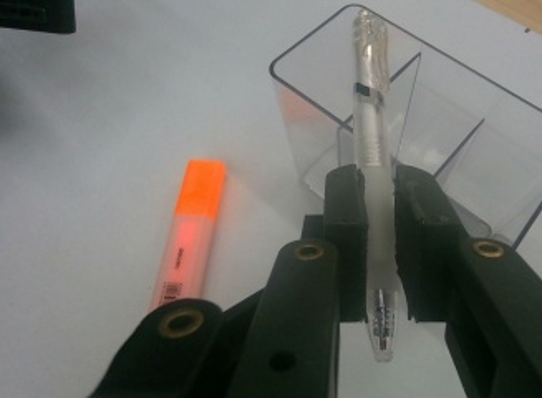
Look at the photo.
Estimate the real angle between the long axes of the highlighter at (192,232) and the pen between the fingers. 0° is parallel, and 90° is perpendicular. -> 3°
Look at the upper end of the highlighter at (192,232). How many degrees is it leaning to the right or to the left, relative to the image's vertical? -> 12° right
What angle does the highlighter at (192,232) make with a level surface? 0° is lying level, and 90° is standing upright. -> 1°
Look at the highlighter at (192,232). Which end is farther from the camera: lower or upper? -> upper
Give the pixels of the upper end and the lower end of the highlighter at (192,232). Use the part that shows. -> (208,158) and (176,311)
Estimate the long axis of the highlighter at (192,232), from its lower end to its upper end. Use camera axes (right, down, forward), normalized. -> [0.11, -0.91, 0.39]
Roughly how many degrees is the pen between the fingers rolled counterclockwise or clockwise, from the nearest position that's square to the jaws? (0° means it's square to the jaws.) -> 2° CCW
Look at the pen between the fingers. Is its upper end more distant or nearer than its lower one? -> more distant
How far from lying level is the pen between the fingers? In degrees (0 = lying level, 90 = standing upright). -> 0°
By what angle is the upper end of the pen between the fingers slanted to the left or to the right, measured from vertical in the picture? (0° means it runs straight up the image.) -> 3° left
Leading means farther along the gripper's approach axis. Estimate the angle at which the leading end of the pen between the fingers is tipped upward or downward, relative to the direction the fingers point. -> 47° up
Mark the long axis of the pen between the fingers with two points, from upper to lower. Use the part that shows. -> (367,11) and (387,360)
